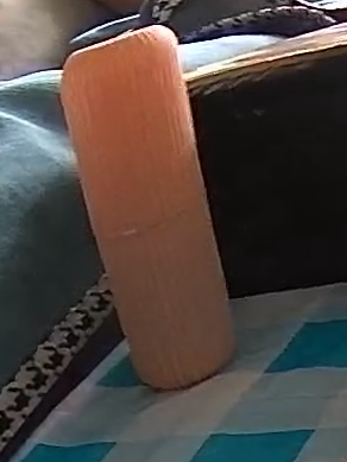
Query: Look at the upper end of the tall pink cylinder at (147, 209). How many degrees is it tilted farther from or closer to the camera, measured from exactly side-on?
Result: 12 degrees closer
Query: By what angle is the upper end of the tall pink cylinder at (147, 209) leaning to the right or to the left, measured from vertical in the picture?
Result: 13 degrees left
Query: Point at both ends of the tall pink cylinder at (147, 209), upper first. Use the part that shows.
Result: (114, 37) and (193, 382)
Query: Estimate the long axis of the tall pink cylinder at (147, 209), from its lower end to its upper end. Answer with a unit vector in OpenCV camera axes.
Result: (-0.27, -0.93, -0.24)
